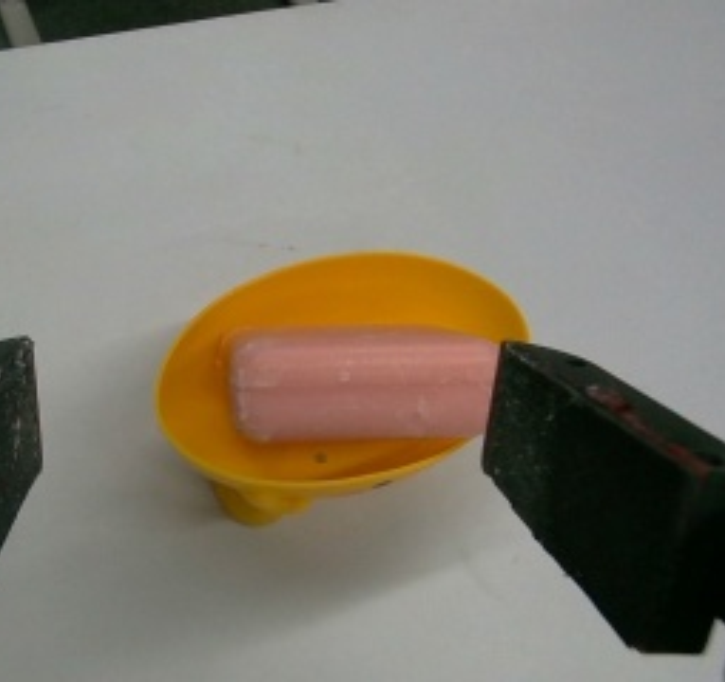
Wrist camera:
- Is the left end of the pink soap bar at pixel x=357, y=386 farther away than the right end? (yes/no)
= no
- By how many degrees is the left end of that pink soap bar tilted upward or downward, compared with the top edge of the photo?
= 0 degrees
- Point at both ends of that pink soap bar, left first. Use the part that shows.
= x=230, y=385 and x=496, y=387
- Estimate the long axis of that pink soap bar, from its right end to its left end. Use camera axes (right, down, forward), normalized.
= (-0.95, -0.01, -0.32)
